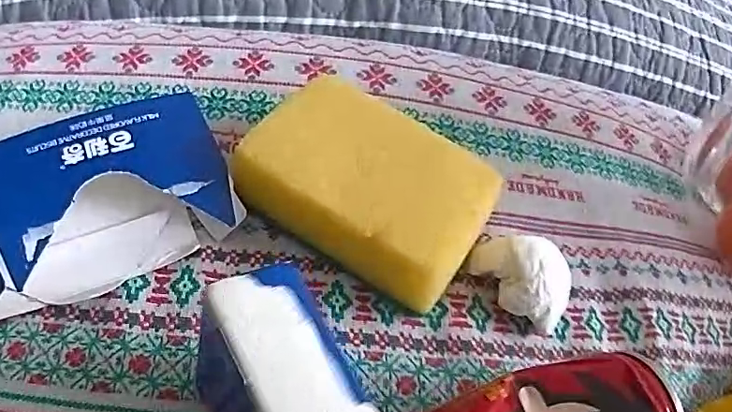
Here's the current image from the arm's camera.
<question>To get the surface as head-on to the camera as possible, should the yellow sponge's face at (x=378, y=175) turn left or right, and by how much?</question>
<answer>turn it 15° left</answer>
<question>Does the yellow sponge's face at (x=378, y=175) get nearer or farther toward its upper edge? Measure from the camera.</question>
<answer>farther</answer>
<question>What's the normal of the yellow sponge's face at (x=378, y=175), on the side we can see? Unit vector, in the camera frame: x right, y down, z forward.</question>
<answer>[0.19, -0.55, -0.81]</answer>
